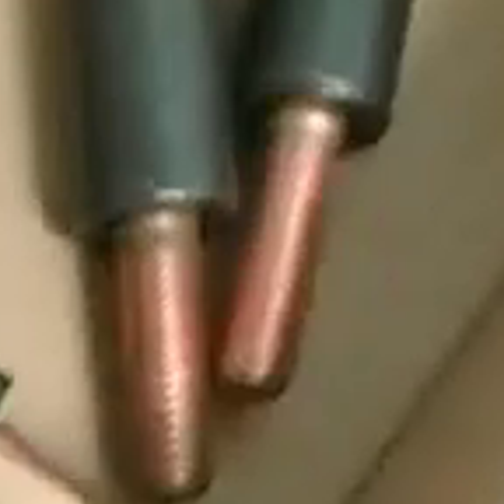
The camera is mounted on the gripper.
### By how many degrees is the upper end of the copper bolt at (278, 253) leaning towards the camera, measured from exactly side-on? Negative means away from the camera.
-18

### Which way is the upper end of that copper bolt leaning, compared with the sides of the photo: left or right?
Right.

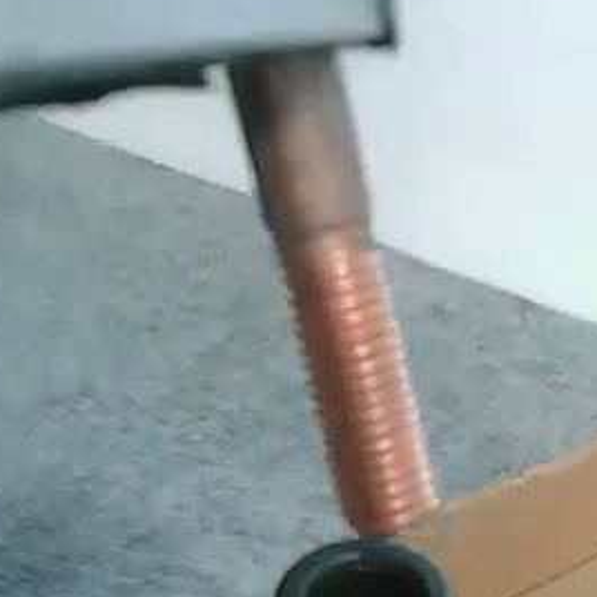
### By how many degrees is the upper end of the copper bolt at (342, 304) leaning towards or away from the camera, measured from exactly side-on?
0 deg.

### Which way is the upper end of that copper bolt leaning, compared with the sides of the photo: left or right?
Left.

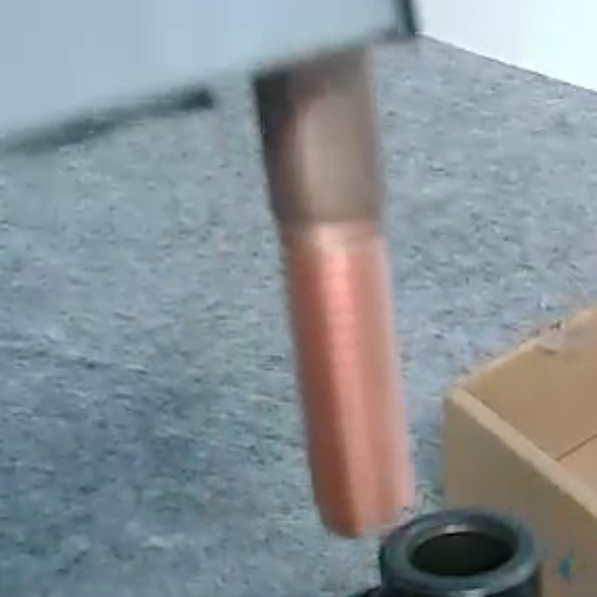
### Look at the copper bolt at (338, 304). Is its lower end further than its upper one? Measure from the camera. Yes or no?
Yes.

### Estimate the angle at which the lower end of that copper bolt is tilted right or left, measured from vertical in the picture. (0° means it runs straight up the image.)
8 deg right.

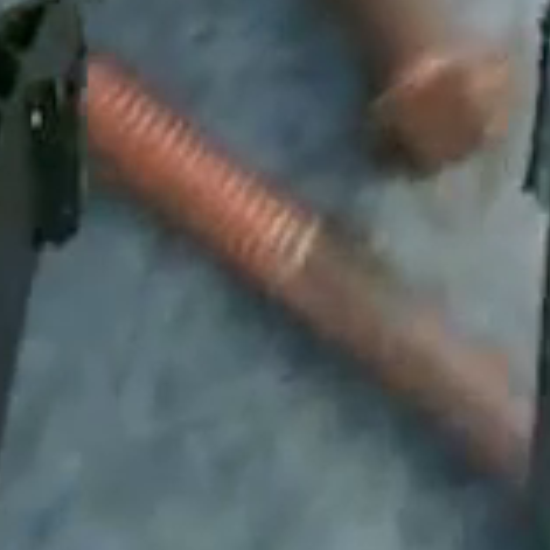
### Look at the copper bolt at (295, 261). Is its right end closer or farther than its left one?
Farther.

